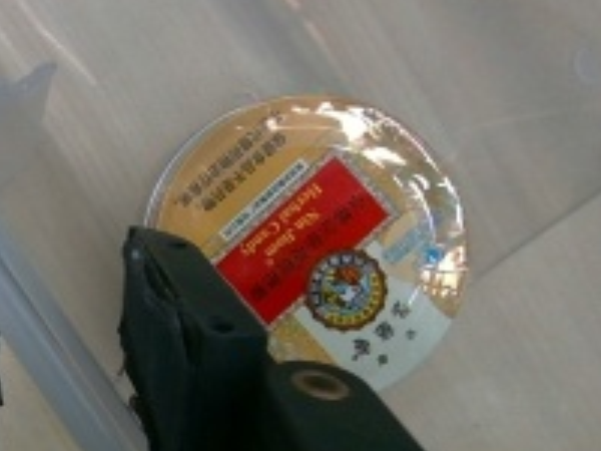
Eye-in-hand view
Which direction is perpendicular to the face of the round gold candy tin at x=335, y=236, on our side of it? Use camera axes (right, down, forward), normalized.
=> x=0.40, y=0.00, z=-0.92
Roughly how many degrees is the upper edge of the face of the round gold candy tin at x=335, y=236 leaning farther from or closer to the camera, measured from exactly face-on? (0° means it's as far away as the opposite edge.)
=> Closer by 1°.
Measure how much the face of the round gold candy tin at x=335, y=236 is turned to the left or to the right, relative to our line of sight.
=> Right by 26°.
